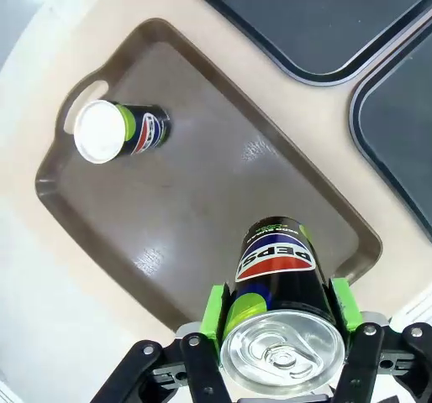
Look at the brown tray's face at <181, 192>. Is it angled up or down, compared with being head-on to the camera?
Down.

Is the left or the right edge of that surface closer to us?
Right.

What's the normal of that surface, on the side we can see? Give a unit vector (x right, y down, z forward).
(-0.19, 0.28, -0.94)

